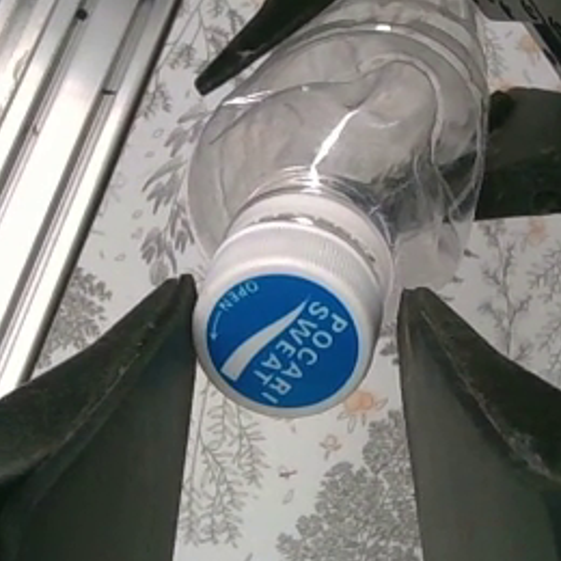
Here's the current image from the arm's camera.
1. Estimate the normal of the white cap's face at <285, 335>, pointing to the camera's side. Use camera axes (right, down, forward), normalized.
[-0.12, 0.45, -0.89]
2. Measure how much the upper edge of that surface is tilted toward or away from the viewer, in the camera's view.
30° toward
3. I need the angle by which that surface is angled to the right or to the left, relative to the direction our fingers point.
6° left
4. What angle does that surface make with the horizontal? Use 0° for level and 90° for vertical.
42°
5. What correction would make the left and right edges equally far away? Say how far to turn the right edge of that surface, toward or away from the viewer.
Turn it 8° away from the viewer
